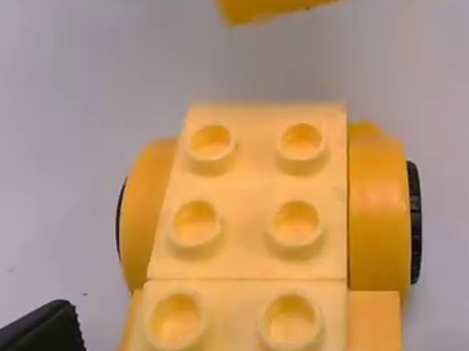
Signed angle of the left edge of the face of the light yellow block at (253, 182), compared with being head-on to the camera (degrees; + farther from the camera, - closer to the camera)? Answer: 10
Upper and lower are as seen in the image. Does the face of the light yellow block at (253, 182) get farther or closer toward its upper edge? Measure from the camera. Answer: Farther.
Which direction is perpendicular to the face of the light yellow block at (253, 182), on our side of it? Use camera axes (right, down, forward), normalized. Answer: x=-0.17, y=-0.57, z=-0.81
